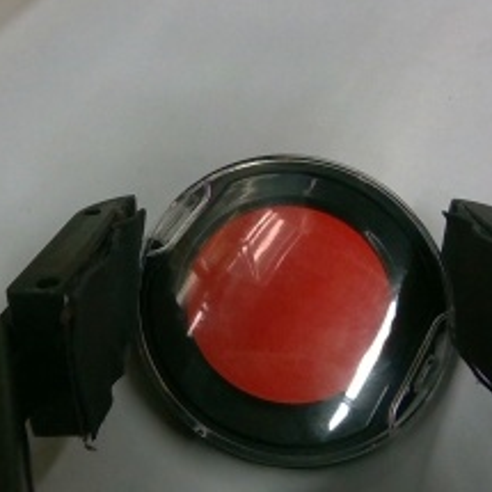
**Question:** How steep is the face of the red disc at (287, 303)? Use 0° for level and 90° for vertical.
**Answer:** 2°.

